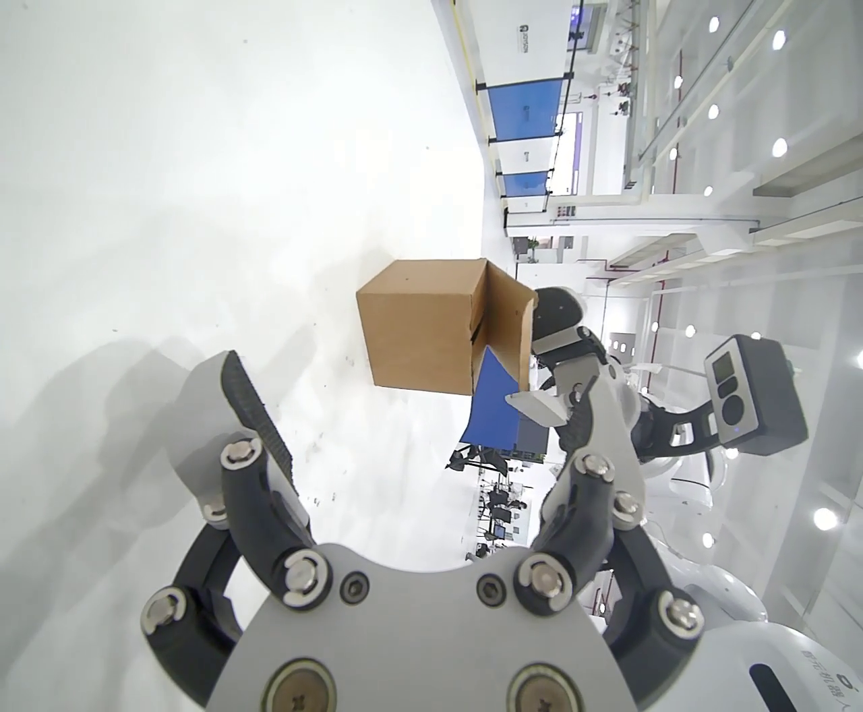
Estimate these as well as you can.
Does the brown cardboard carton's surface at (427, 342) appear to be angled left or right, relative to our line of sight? left
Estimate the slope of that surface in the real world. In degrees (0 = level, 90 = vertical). 89°
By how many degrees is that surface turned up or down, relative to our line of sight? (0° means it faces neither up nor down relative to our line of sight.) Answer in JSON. {"direction": "down", "degrees": 30}
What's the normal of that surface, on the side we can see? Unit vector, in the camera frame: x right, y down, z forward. [-0.24, 0.52, -0.82]
